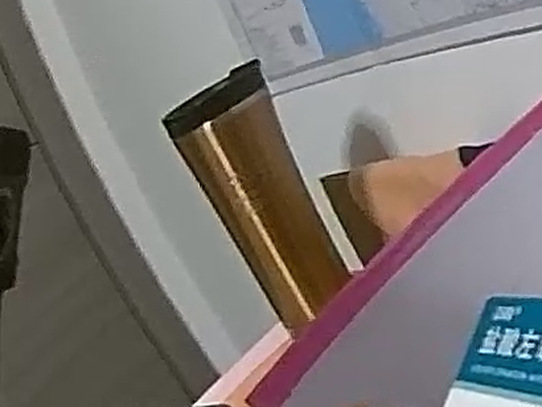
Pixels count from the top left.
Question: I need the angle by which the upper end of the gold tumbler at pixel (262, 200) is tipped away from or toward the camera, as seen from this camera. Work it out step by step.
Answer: Ends: upper (208, 83); lower (323, 315)
Axis, lower to upper (right, down, forward): x=-0.46, y=-0.84, z=-0.29
Result: 17° toward the camera

